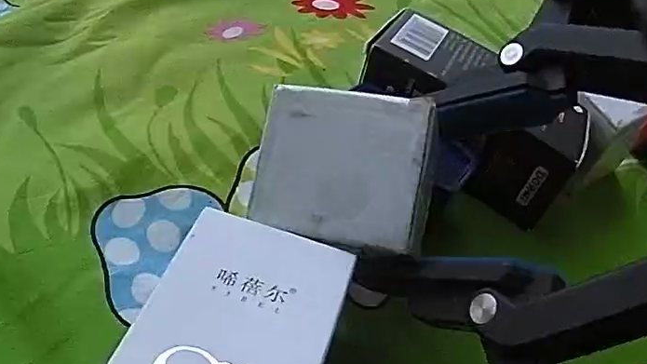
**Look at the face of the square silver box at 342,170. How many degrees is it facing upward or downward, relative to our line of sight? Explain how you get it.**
Normal (right, down, forward): [-0.19, -0.24, -0.95]
Result: Up by 15°.

